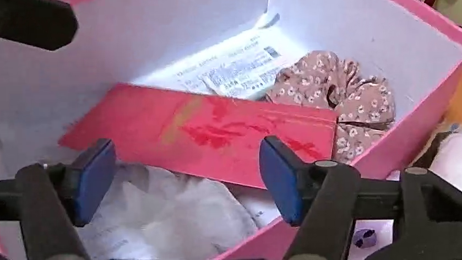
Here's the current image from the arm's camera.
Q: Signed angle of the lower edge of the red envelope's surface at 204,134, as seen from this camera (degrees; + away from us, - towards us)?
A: -53
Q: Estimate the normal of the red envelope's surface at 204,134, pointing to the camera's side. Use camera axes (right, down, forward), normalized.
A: [-0.03, -0.80, -0.60]
